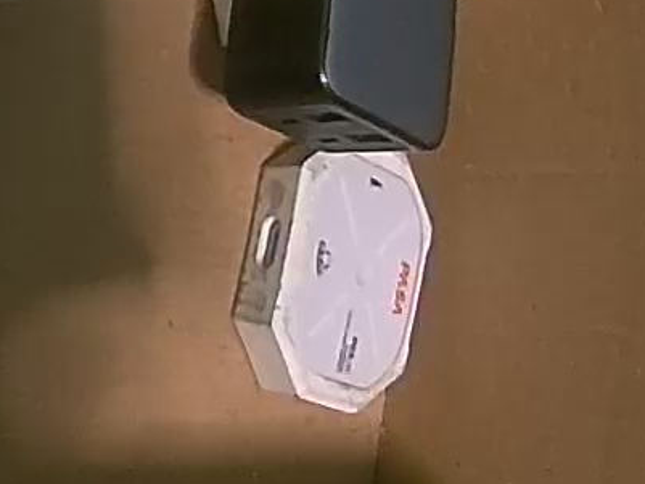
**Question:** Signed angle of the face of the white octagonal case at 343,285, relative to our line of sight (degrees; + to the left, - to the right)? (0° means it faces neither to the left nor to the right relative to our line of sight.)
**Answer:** -40

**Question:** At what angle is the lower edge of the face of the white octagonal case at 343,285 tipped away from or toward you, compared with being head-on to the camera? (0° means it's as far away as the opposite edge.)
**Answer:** 5° away.

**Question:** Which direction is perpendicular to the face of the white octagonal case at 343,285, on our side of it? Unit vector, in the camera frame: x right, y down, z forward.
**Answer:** [0.63, 0.03, -0.78]

